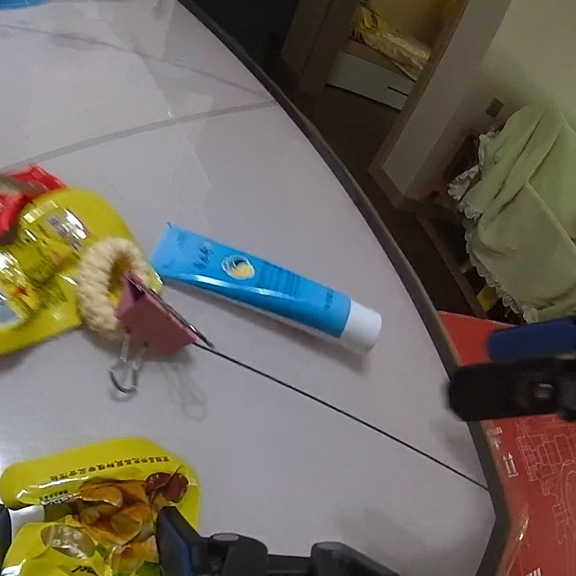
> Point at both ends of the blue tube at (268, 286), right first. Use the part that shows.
(378, 335) and (154, 245)
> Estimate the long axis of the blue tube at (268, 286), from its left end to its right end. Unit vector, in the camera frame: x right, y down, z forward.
x=0.93, y=0.36, z=-0.01
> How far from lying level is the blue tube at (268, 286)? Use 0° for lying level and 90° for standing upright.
11 degrees
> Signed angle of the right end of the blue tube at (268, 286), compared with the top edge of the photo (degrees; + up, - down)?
-22
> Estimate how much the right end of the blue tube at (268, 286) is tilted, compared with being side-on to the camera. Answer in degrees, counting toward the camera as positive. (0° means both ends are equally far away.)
3
